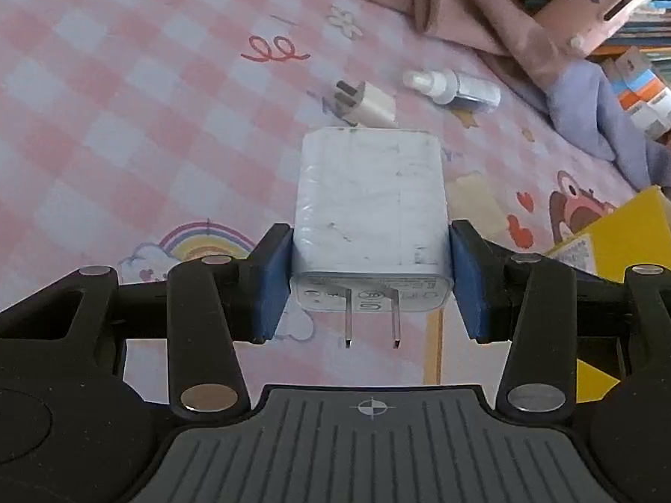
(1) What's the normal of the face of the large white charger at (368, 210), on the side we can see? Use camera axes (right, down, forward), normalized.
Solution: [-0.03, -0.50, -0.87]
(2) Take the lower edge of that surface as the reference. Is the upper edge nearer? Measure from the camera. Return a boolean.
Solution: False
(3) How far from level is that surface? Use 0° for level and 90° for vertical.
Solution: 37 degrees.
